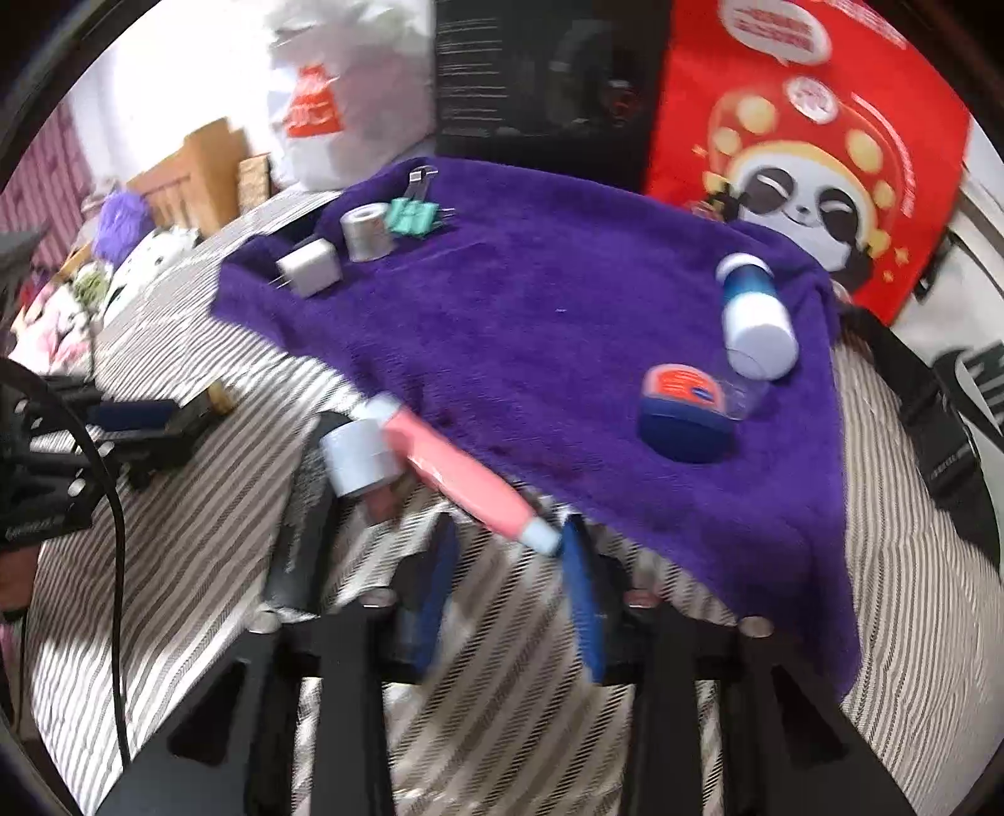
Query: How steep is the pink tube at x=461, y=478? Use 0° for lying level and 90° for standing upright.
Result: 7 degrees
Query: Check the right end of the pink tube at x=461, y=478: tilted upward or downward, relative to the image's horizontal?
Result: down
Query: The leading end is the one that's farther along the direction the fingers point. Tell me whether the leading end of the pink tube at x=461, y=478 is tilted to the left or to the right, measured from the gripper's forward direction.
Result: left
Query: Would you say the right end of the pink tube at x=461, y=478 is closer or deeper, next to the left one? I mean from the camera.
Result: closer
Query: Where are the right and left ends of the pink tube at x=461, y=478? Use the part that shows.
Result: x=555, y=551 and x=369, y=401
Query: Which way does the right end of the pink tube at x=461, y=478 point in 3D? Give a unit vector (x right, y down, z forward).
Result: (0.78, 0.56, -0.30)
